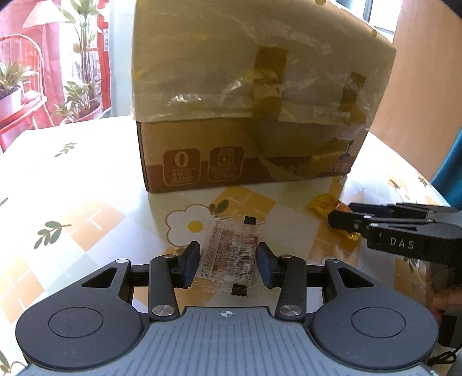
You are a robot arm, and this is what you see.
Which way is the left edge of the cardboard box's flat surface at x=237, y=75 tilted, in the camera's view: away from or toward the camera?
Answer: toward the camera
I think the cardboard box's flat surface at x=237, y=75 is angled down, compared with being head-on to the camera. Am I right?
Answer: yes
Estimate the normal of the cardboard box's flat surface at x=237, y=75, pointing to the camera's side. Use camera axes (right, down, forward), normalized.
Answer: x=0.29, y=0.66, z=-0.69
